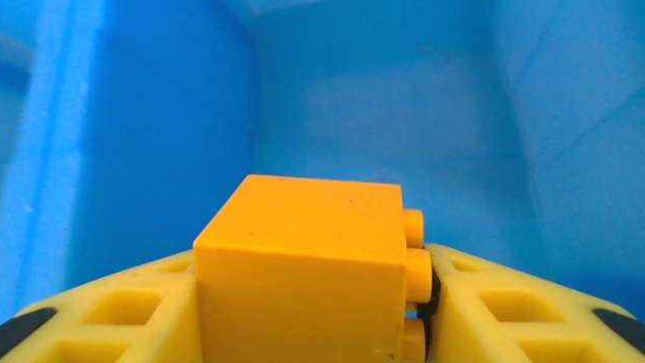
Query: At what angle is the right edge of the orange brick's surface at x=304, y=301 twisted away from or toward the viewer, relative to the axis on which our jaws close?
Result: Toward the viewer by 5°
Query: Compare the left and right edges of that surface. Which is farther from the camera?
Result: The left edge
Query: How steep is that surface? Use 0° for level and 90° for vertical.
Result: 32°
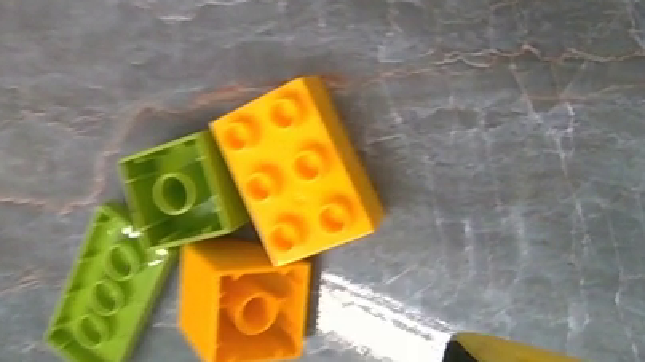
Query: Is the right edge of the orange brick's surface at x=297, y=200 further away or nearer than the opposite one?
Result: Nearer
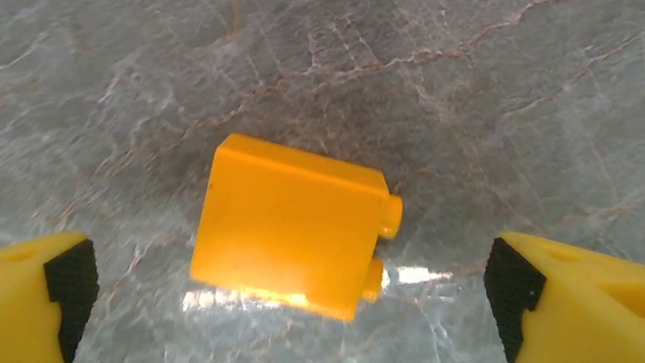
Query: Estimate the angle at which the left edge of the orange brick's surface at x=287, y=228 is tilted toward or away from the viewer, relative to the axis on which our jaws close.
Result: Away from the viewer by 5°
